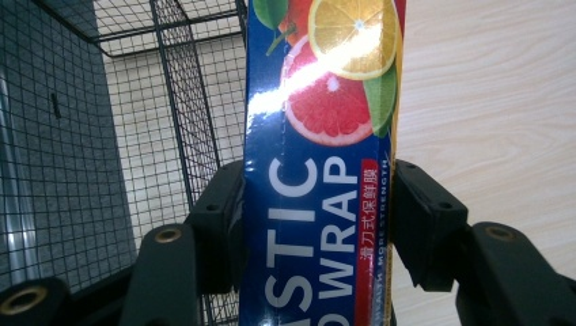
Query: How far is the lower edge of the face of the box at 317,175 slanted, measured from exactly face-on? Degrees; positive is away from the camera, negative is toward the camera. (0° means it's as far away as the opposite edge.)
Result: 0
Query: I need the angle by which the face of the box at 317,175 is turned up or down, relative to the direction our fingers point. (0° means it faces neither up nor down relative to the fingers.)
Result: up by 20 degrees
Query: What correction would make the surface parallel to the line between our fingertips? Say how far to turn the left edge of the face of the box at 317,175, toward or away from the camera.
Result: turn it toward the camera by 6 degrees
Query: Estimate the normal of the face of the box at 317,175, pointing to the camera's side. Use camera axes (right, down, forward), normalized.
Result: [-0.10, -0.04, -0.99]
